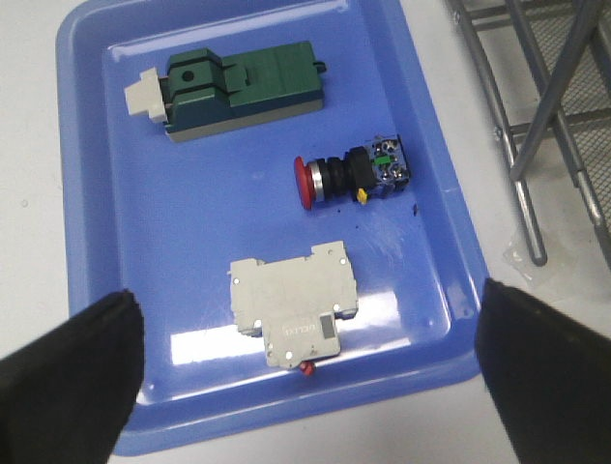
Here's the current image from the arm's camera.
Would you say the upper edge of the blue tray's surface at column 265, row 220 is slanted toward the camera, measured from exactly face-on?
No.
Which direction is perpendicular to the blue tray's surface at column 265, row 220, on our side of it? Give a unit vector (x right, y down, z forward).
[-0.06, -0.26, -0.96]
